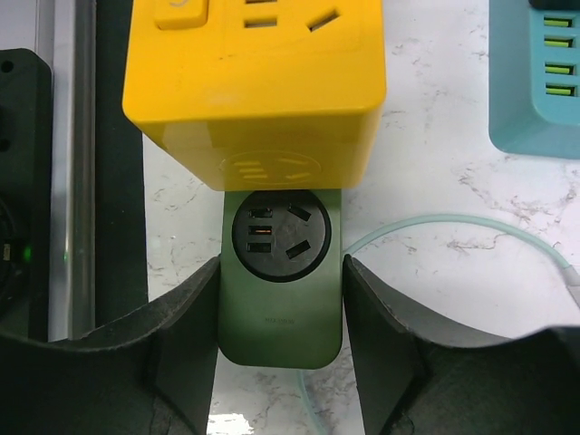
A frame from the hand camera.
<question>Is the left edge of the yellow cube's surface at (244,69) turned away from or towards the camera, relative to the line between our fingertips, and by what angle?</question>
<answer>5 deg away from the camera</answer>
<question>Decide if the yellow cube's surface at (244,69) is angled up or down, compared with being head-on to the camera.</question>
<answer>up</answer>
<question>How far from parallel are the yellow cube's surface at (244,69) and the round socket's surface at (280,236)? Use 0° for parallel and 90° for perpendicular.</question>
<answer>3 deg</answer>
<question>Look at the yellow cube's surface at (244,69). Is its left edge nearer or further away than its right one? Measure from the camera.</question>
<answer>further away</answer>
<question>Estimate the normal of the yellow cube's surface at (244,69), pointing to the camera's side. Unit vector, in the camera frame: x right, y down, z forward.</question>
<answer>(-0.08, -0.15, -0.98)</answer>
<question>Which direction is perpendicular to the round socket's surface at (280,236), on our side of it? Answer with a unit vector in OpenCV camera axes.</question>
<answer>(-0.09, -0.20, -0.98)</answer>
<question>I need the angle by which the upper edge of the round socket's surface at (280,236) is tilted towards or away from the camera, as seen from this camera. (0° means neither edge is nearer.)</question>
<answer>9 deg away from the camera</answer>
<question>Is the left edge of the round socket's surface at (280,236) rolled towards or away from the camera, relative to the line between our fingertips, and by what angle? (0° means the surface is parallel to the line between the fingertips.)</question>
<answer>5 deg away from the camera</answer>
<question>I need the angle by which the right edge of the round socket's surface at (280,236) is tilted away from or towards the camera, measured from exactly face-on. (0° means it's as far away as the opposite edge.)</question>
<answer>7 deg towards the camera</answer>
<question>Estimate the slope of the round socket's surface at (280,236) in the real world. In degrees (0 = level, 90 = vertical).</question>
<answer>3 deg</answer>
